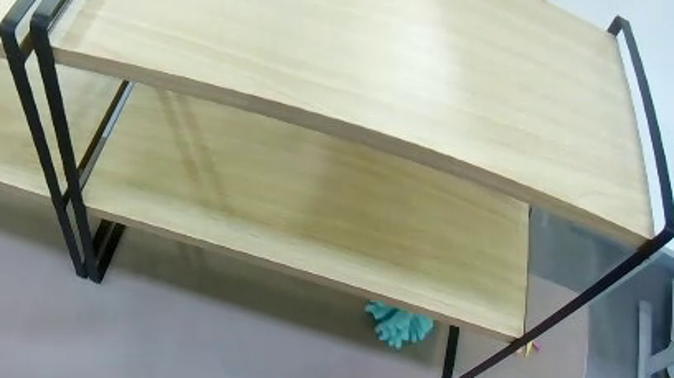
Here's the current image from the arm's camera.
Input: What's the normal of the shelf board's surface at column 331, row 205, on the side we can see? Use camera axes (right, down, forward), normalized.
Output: x=0.25, y=-0.53, z=-0.81
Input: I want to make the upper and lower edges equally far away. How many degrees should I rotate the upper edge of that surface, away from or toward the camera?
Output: Turn it toward the camera by 31 degrees.
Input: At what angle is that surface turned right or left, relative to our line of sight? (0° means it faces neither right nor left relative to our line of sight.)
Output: Right by 17 degrees.
